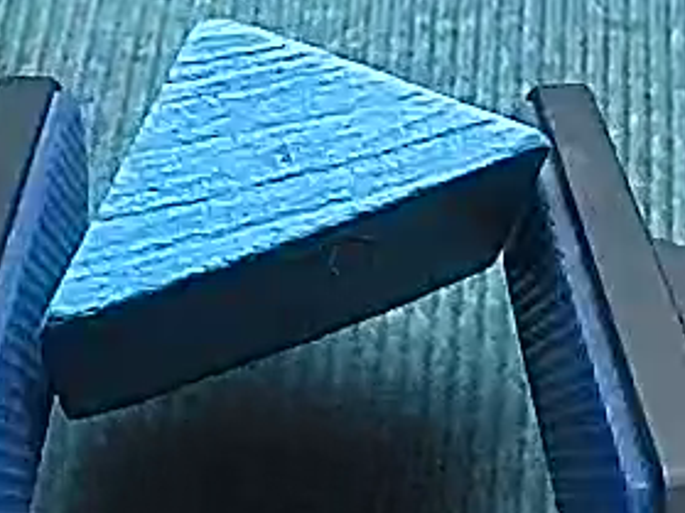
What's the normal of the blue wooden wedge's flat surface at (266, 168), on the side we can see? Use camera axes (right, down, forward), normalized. x=-0.07, y=-0.55, z=-0.83
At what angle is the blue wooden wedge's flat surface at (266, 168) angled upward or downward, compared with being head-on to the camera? 37 deg upward.
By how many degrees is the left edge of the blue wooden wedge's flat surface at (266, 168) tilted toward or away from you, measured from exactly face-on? 8 deg away from me.
